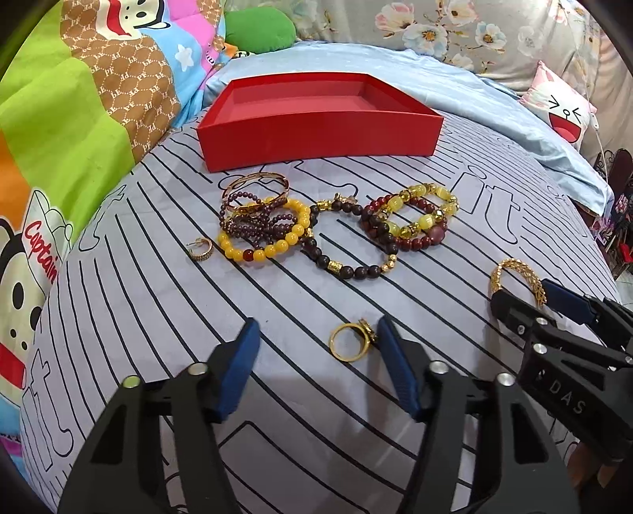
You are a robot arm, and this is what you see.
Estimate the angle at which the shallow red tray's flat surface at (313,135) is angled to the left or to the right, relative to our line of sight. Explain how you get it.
Normal (right, down, forward): [0.17, 0.80, -0.57]
Result: 10° right
